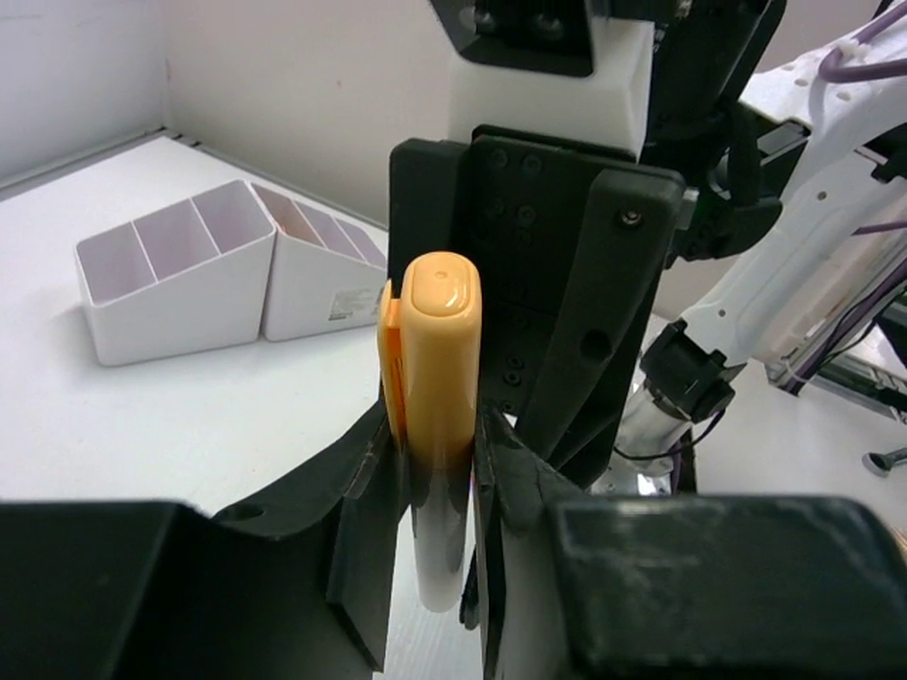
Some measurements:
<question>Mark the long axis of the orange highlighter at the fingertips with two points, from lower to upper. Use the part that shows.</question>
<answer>(441, 611) and (433, 252)</answer>
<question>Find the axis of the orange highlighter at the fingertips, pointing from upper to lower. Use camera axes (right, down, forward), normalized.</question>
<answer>x=-0.01, y=0.75, z=0.66</answer>
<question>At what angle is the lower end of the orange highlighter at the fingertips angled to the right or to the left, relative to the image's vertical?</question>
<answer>1° right</answer>
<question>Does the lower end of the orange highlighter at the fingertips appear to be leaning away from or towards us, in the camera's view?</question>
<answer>Away</answer>
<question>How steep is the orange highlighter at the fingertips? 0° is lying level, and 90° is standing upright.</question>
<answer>72°</answer>
